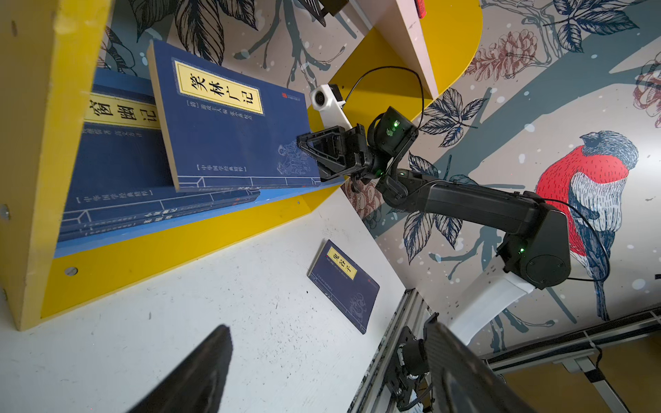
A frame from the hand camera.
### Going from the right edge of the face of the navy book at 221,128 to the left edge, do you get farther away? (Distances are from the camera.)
no

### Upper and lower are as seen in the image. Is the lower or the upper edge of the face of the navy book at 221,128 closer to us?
lower

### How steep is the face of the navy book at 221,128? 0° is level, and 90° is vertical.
20 degrees

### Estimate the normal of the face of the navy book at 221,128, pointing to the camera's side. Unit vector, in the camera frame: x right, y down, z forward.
(0.79, -0.25, -0.56)

